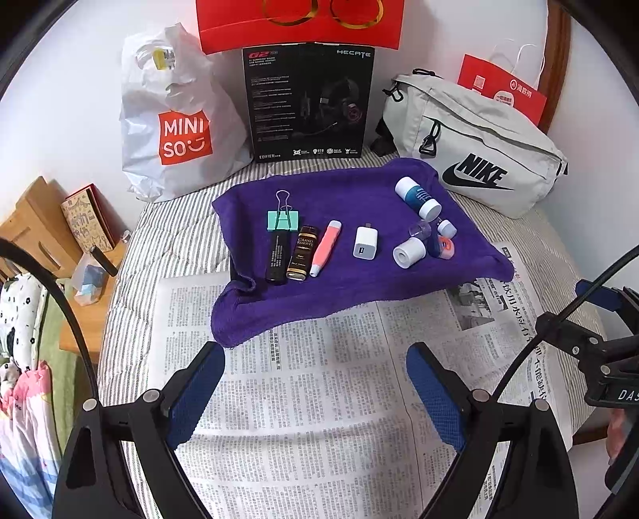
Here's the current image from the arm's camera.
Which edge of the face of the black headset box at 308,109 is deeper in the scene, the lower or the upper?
The lower edge

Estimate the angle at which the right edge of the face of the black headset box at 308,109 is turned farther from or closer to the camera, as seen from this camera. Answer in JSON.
{"direction": "farther", "degrees": 6}

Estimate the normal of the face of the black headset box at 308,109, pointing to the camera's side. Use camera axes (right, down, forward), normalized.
(0.14, 0.80, -0.58)

